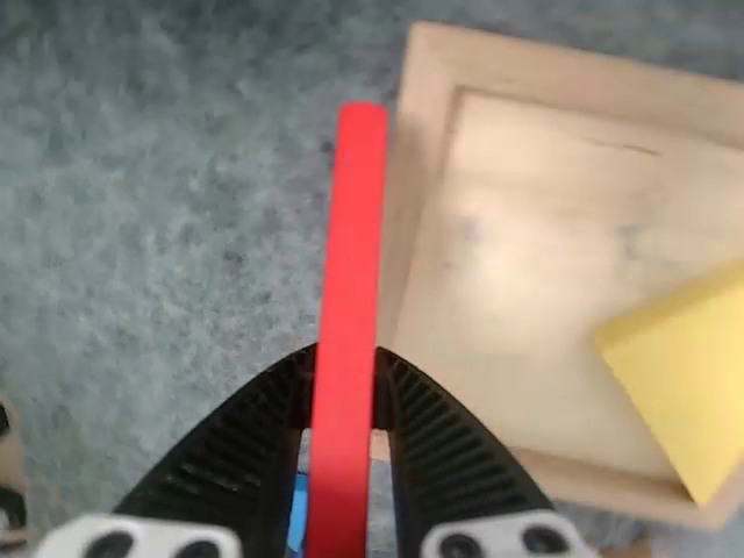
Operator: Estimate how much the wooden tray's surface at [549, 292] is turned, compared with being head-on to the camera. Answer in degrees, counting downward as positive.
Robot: 32
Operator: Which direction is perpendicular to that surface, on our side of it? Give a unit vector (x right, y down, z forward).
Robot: x=-0.10, y=0.50, z=-0.86
